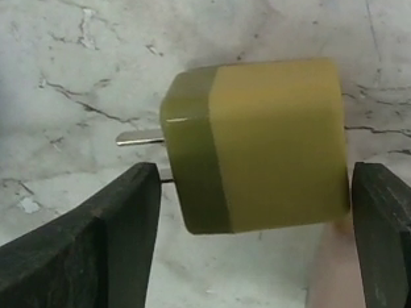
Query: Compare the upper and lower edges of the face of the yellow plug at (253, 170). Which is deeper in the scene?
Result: lower
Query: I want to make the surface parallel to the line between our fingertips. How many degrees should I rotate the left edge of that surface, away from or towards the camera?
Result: turn it towards the camera by 1°
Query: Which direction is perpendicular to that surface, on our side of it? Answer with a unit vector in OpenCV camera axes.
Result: x=-0.12, y=0.45, z=-0.89
